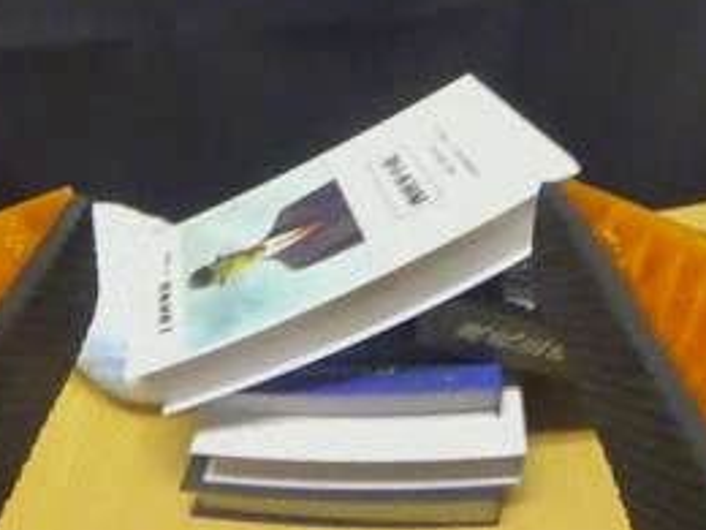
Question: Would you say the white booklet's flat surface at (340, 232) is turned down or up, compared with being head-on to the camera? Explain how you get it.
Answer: Normal (right, down, forward): [-0.48, -0.67, -0.56]
Result: Up.

